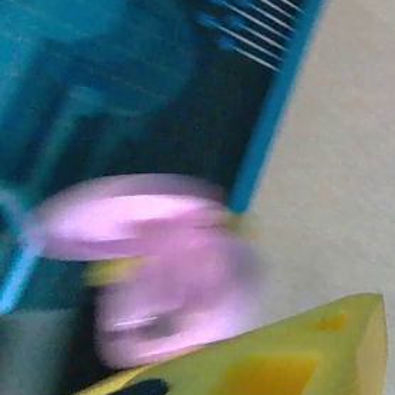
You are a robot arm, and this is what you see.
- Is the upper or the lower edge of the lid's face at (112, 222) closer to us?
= the upper edge
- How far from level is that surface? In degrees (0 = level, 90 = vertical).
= 86 degrees
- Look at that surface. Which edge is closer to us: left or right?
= the right edge
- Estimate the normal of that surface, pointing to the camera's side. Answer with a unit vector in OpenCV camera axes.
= [-0.09, 0.80, -0.59]
